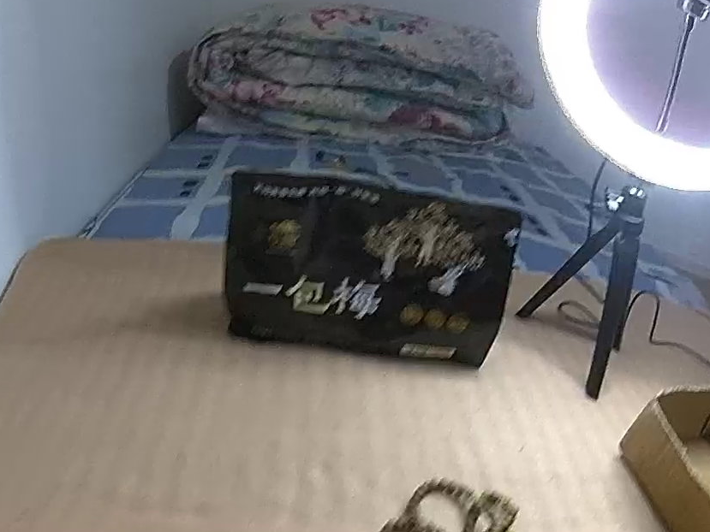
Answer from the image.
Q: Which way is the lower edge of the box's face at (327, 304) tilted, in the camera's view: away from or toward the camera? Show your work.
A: Normal (right, down, forward): x=0.01, y=0.23, z=-0.97
Result: away
